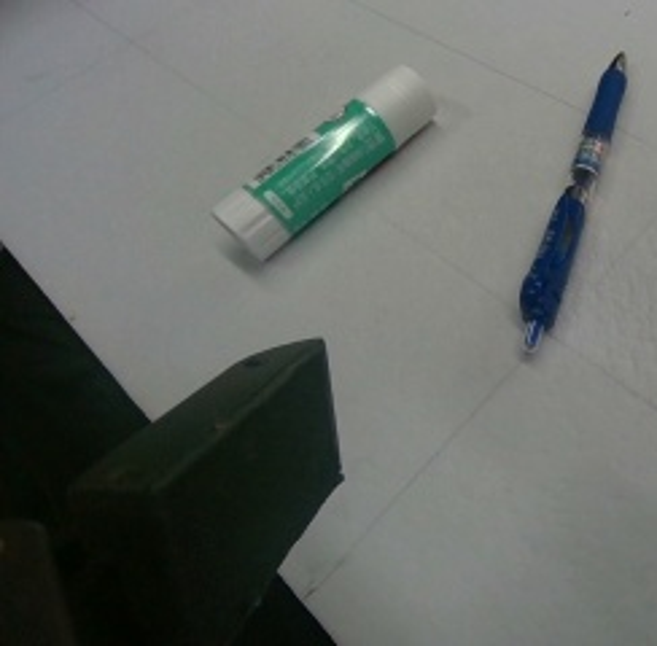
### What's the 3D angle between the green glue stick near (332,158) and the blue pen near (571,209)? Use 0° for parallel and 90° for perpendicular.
23 degrees

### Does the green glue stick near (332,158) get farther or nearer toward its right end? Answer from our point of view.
Farther

